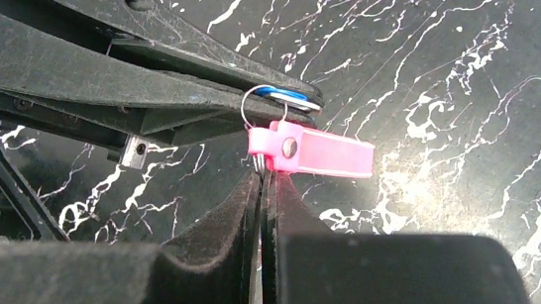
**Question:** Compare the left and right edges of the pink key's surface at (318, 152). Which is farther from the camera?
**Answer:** the right edge

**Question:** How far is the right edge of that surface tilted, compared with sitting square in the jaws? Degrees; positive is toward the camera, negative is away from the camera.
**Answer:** -46

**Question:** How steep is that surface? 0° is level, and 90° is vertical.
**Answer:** 61 deg

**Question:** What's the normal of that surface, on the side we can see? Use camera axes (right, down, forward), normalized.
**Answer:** x=0.71, y=0.08, z=-0.70

